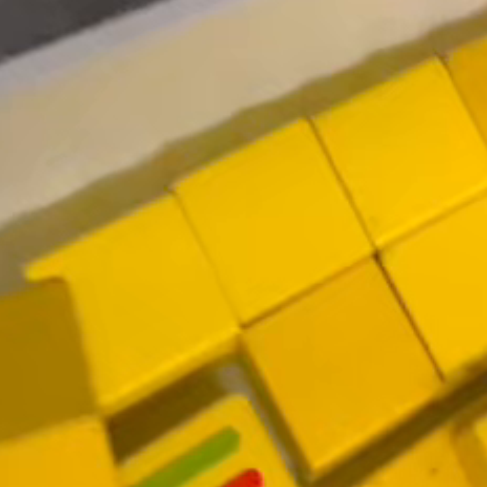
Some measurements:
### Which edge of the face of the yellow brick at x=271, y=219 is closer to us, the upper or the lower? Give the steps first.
Normal (right, down, forward): [0.04, -0.21, -0.98]
Result: lower

